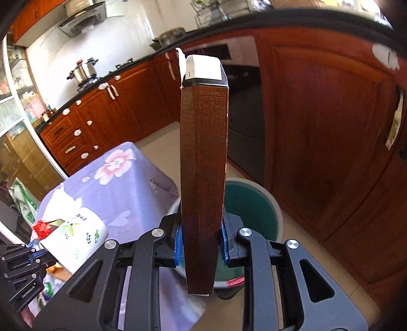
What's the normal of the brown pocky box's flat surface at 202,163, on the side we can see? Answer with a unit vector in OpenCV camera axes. [0.07, 0.28, -0.96]
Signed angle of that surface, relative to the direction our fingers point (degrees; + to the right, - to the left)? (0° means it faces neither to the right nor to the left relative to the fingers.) 3
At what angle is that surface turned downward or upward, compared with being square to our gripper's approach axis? downward by 1 degree
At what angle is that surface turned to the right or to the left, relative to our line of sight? to the right by 4 degrees
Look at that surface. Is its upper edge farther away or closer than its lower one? closer
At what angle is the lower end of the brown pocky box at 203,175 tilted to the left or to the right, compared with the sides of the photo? to the left by 2 degrees
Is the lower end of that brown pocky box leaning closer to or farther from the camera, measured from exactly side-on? farther from the camera
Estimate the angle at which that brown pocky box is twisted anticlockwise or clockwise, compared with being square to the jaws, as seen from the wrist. clockwise by 2 degrees
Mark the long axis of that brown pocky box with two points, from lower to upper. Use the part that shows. 198,295 and 207,54
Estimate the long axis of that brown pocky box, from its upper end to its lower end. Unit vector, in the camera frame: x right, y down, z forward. [-0.03, 0.96, 0.26]
